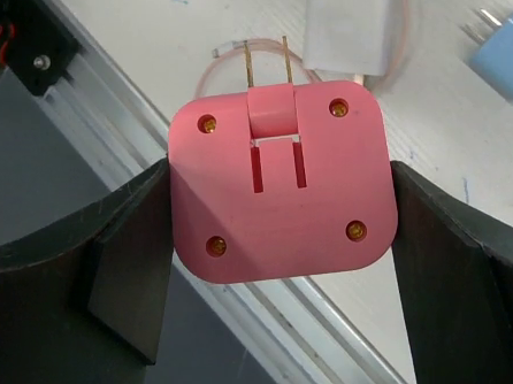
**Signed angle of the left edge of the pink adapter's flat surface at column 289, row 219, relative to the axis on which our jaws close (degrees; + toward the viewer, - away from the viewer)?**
-2

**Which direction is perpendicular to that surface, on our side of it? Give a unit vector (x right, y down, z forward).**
x=-0.10, y=-0.03, z=-0.99

